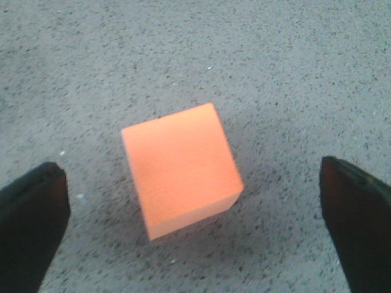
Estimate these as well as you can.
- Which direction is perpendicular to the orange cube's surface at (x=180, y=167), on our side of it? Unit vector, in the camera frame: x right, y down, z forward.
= (0.12, -0.33, -0.94)
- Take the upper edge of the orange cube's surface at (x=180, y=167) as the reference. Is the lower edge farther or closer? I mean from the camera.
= Closer.
